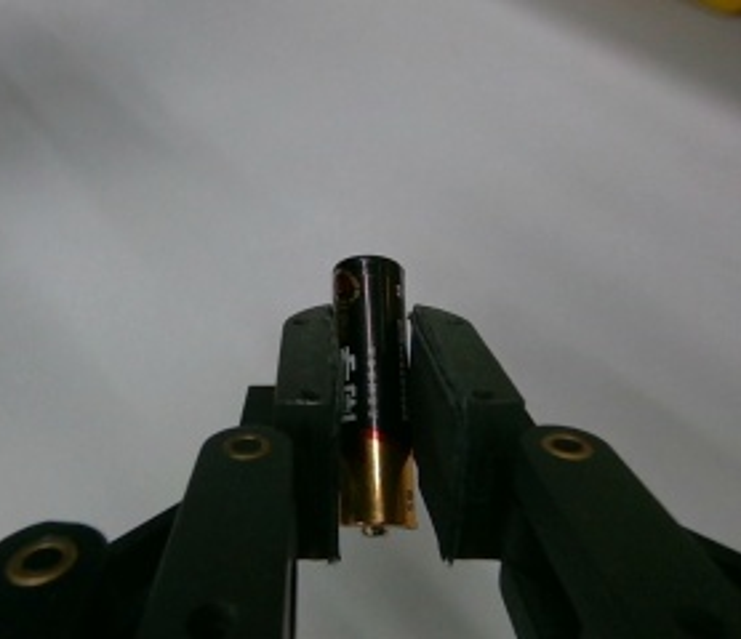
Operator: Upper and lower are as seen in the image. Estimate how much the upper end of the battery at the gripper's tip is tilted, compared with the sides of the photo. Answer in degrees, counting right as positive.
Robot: -3
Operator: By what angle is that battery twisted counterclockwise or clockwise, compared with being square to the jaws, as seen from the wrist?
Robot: 2° counterclockwise
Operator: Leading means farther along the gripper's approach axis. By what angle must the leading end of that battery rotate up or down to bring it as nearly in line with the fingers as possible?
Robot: turn it 49° down
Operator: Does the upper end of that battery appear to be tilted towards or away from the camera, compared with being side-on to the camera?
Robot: away
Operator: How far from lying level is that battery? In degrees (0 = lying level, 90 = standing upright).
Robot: 6°
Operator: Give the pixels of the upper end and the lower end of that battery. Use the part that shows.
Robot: (366, 256) and (381, 533)
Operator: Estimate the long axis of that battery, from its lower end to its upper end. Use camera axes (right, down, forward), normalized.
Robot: x=-0.05, y=-0.92, z=0.38
